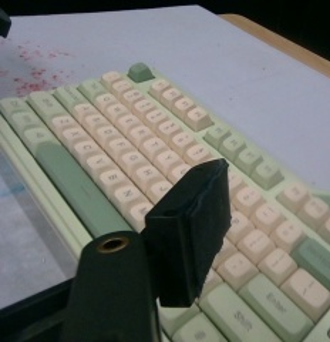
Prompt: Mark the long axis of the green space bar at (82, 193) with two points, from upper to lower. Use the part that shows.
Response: (43, 144) and (116, 238)

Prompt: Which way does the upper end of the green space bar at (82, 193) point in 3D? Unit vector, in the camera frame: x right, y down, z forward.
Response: x=-0.52, y=-0.55, z=0.66

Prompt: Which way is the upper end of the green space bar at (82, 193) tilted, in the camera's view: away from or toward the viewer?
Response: away

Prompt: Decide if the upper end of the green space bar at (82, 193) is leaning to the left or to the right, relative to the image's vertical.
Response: left

